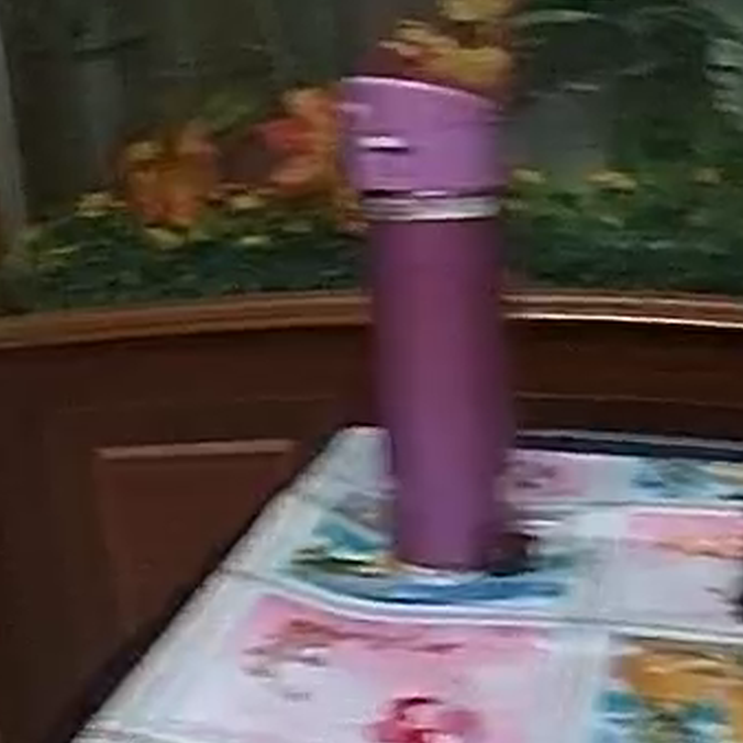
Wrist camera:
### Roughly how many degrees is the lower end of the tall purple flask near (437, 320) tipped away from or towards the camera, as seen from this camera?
away by 11°

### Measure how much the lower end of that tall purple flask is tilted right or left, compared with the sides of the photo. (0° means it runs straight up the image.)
right by 4°

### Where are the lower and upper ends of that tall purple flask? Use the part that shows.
(450, 571) and (417, 72)

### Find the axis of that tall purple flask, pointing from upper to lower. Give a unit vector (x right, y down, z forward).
(0.06, 0.97, 0.22)

